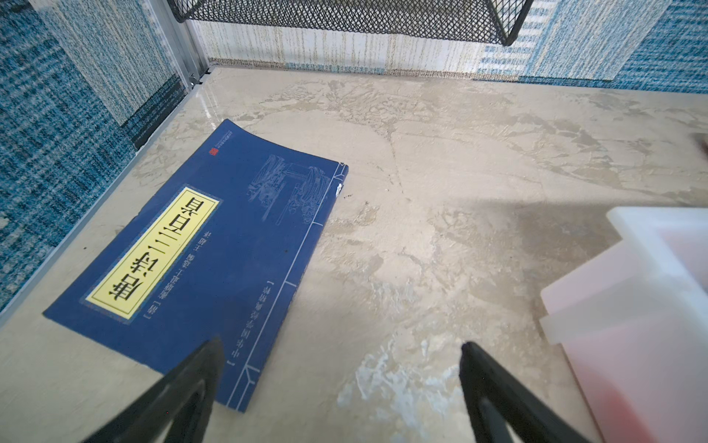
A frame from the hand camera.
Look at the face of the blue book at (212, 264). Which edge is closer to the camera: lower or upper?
the lower edge
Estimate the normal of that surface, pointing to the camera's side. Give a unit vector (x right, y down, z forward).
(0.13, -0.56, -0.82)
